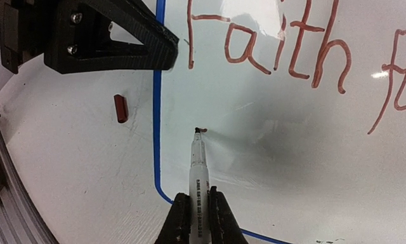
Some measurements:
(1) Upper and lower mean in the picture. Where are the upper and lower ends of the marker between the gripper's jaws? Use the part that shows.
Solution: 197,127 and 200,243
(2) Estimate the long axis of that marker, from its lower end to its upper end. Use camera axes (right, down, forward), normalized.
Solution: (-0.03, -0.54, 0.84)
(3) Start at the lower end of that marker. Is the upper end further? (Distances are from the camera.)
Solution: Yes.
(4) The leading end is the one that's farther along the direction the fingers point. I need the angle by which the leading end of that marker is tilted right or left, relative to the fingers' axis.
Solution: 1 degree left.
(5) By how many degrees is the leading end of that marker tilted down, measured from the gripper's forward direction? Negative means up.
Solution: 2
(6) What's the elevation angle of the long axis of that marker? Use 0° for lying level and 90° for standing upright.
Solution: 31 degrees.
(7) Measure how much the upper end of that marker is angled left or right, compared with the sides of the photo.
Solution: 1 degree left.
